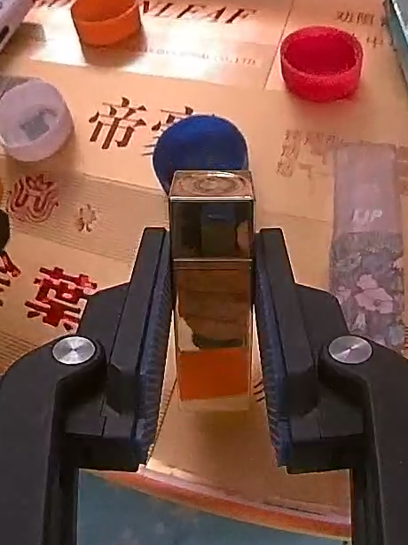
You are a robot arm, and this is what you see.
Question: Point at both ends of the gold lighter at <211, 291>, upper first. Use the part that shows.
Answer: <211, 170> and <211, 410>

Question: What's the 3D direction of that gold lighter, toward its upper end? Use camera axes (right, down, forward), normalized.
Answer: [-0.01, -0.85, -0.53]

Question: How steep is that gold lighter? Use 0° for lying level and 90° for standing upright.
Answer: 54 degrees

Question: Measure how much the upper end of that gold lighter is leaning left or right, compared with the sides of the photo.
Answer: 0 degrees

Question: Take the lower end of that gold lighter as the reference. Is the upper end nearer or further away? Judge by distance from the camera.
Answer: nearer

